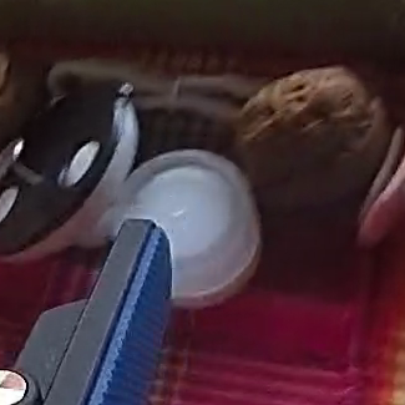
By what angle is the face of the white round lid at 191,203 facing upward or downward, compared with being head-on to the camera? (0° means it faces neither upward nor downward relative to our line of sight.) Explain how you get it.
Normal (right, down, forward): (-0.18, -0.43, -0.88)
Result: 26 degrees up
